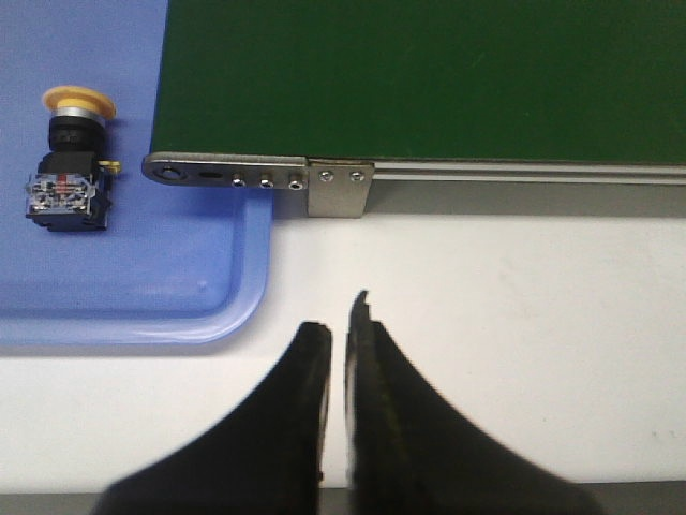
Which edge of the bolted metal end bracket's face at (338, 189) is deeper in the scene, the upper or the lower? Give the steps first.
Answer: Normal (right, down, forward): (0.02, 0.95, -0.30)
Result: lower
